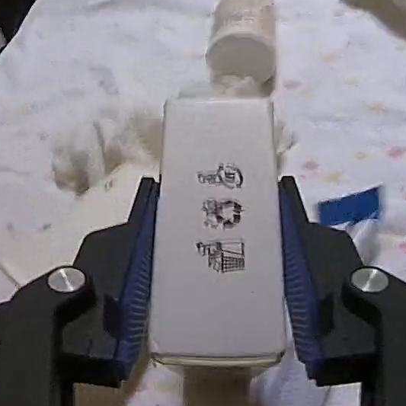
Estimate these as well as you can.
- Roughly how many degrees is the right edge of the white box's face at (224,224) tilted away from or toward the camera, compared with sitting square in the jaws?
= 4° toward the camera.
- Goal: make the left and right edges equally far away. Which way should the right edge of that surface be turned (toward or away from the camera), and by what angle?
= Turn it 3° away from the camera.
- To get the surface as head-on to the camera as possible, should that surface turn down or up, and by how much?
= Turn it 22° down.
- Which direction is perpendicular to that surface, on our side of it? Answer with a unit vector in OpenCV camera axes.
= (-0.09, -0.42, -0.90)
